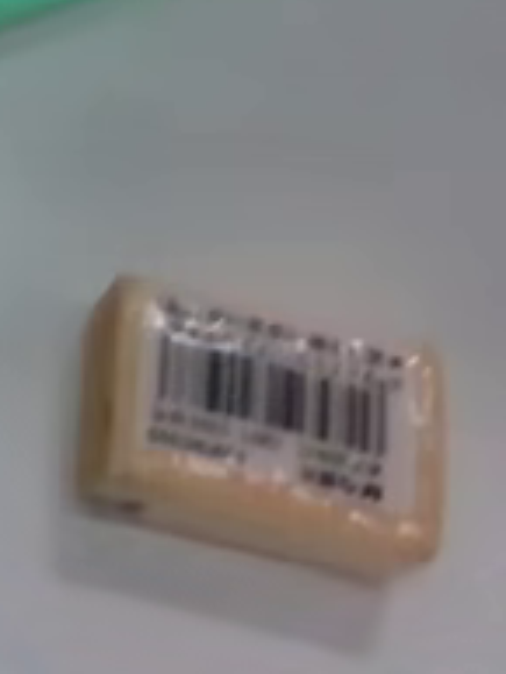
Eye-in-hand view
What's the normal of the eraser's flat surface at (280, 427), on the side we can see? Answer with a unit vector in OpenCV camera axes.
x=0.33, y=-0.33, z=-0.88

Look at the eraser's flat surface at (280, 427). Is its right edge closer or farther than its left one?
farther

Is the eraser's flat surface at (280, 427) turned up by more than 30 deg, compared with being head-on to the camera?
no

